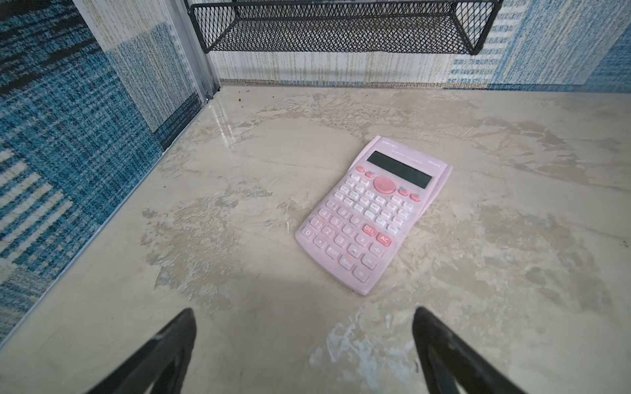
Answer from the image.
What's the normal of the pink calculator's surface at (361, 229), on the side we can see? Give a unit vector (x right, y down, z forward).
x=-0.07, y=-0.61, z=-0.79
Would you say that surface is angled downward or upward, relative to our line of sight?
Up.
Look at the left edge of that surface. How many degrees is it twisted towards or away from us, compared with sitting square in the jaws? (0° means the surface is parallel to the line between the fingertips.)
6° away.
